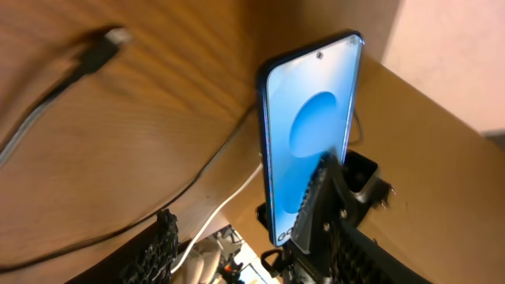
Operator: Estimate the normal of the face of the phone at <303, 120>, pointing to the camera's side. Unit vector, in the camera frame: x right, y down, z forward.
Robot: x=0.60, y=0.47, z=-0.65
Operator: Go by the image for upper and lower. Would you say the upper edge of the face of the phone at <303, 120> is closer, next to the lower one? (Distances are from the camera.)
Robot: Yes.
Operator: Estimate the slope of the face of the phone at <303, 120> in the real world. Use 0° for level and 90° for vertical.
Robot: 24°.
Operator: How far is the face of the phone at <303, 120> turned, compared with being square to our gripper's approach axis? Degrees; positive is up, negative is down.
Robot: -10
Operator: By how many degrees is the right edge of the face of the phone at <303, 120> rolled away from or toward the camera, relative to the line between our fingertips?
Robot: Away by 37°.
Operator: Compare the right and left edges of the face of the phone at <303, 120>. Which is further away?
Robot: Right.
